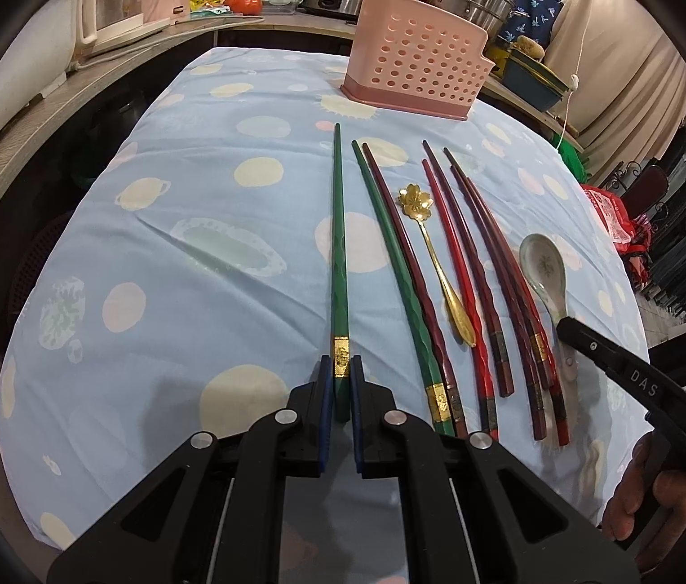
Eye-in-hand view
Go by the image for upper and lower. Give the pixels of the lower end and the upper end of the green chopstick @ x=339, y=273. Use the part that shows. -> x=341, y=422 and x=337, y=124
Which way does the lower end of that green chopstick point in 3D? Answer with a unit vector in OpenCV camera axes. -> (0.02, 0.88, -0.47)
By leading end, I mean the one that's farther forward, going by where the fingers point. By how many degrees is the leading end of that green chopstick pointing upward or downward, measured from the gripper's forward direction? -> Upward by 47°
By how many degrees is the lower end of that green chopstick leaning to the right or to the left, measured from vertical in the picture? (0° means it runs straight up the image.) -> To the right by 1°
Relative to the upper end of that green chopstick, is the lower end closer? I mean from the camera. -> Yes
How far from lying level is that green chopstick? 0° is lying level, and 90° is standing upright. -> 1°
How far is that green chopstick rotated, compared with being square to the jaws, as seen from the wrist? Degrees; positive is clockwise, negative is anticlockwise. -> -1
